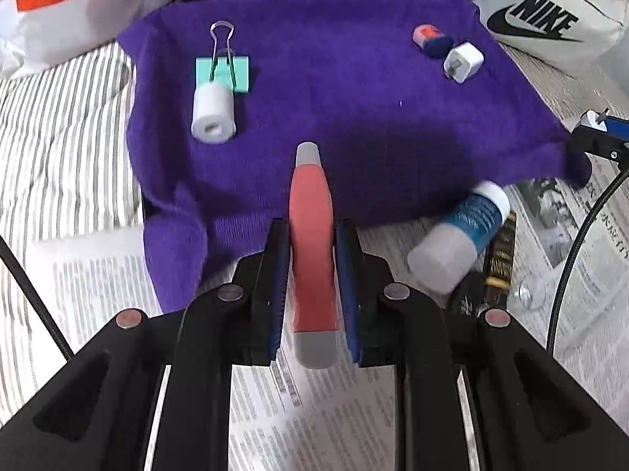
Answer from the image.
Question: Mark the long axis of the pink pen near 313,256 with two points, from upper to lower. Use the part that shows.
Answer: 307,142 and 318,368

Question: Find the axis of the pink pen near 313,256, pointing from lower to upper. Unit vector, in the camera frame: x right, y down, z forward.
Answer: (-0.05, -0.98, 0.21)

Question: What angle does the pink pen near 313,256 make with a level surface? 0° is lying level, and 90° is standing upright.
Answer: 6 degrees

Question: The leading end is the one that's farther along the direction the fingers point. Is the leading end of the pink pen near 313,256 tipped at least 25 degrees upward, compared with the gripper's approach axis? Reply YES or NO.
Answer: YES

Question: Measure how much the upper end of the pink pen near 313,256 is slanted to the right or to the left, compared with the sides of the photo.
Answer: left by 3 degrees

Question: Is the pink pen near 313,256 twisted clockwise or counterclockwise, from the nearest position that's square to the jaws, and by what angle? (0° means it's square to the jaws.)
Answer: CCW by 3 degrees

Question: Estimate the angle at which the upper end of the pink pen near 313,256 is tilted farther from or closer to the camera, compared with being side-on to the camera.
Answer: farther by 9 degrees

